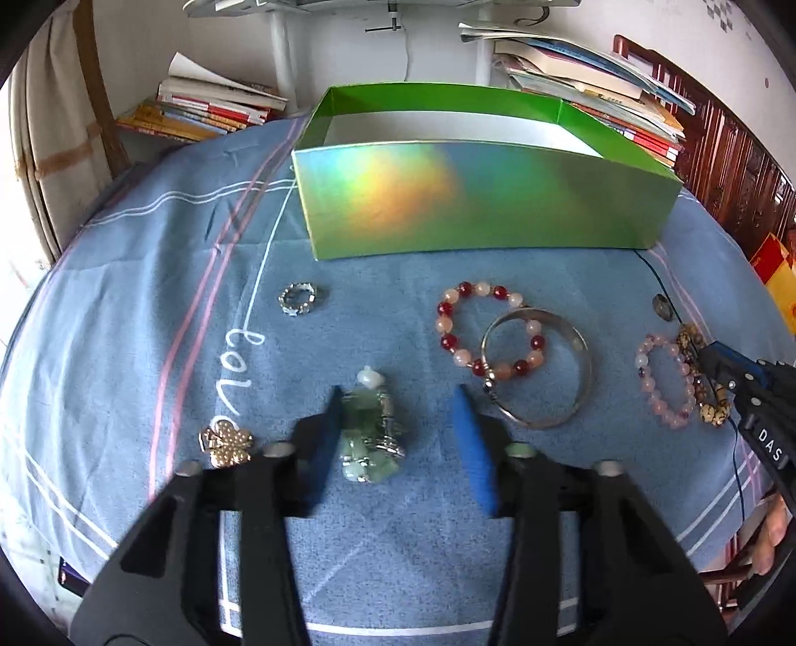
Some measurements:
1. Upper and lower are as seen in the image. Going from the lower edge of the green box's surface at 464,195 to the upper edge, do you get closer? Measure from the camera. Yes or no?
yes
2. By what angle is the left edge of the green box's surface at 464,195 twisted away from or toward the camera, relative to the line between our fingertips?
toward the camera by 6 degrees
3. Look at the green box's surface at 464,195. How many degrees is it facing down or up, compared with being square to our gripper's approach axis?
down by 37 degrees
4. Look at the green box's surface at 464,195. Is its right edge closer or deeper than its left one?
deeper
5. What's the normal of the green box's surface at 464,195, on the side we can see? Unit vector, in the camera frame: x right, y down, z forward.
[0.11, 0.81, -0.58]
